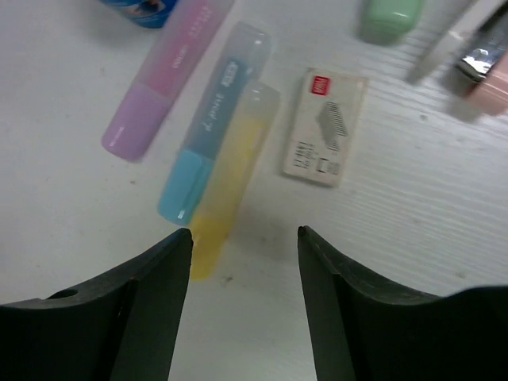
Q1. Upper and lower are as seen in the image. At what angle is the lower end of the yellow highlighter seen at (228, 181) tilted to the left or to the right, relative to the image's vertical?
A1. 21 degrees left.

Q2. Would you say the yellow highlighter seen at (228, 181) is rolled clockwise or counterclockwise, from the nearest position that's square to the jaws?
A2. CW.

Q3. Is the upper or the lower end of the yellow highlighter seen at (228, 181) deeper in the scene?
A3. Lower.

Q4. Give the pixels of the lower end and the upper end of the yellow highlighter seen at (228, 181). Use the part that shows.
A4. (191, 278) and (266, 84)

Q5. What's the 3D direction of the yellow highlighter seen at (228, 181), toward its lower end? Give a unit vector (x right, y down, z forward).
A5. x=-0.37, y=0.91, z=0.18

